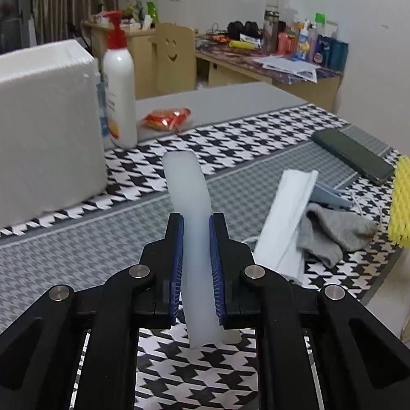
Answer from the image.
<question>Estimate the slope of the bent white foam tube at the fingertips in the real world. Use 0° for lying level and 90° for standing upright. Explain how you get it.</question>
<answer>Ends: lower column 203, row 346; upper column 188, row 149
Axis, upper to lower (right, down, forward): x=0.09, y=0.89, z=-0.44
Up: x=0.08, y=-0.71, z=-0.70
Result: 19 degrees</answer>
